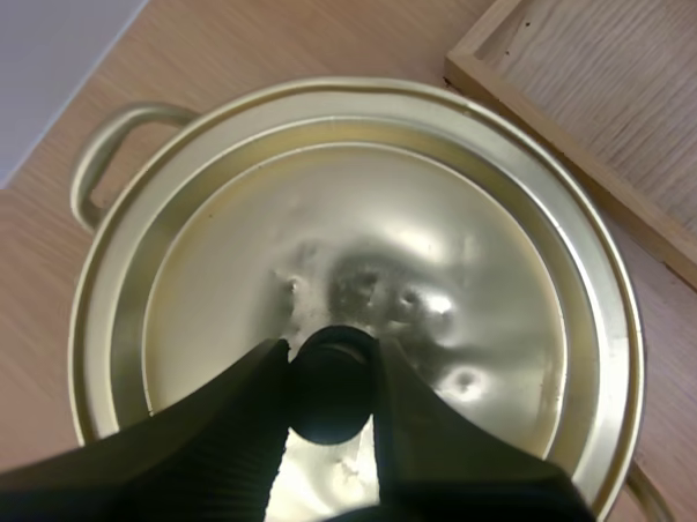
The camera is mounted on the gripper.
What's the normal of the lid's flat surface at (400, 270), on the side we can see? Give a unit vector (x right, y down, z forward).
(-0.15, 0.05, -0.99)
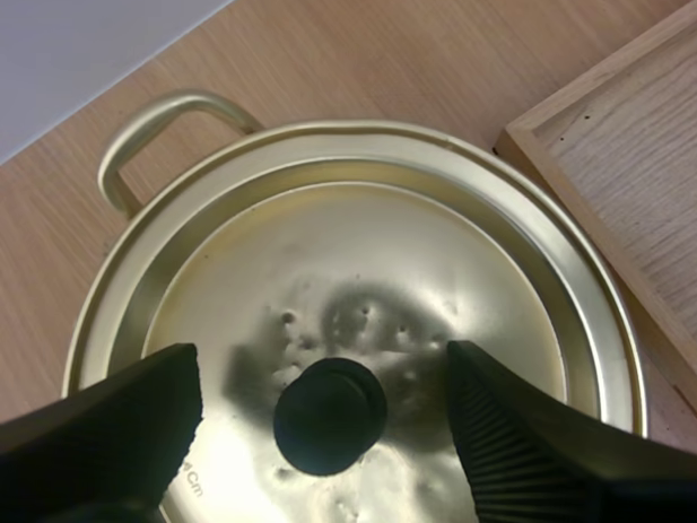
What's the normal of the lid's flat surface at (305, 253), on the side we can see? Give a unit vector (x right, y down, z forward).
(-0.14, -0.20, -0.97)
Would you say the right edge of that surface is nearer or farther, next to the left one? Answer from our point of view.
nearer
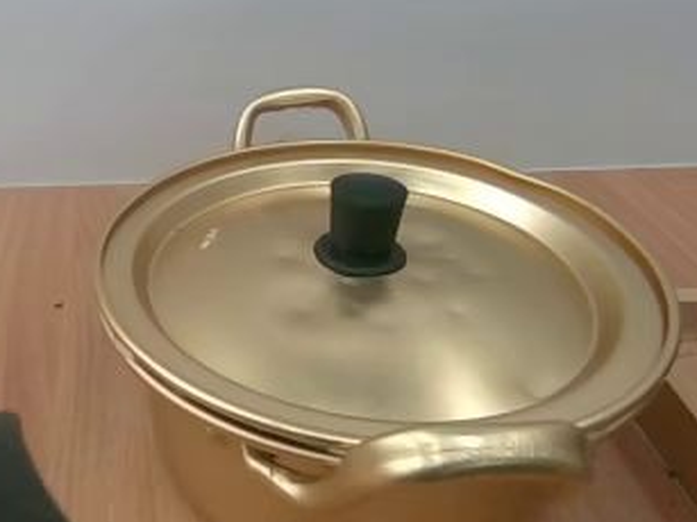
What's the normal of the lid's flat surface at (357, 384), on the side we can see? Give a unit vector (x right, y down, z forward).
(0.08, -0.84, -0.54)
